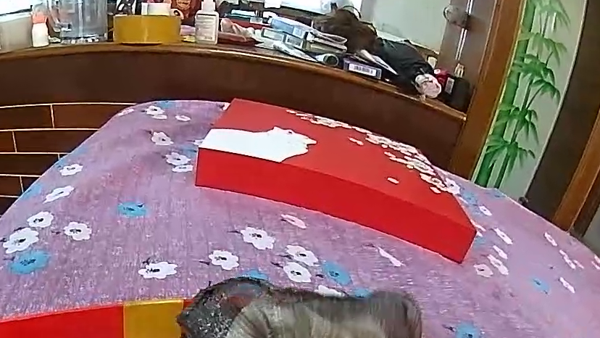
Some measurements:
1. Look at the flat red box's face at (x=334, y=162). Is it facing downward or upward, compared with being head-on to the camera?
upward
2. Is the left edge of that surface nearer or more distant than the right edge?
nearer
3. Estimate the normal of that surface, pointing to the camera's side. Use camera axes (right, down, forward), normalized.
x=0.23, y=-0.91, z=-0.33
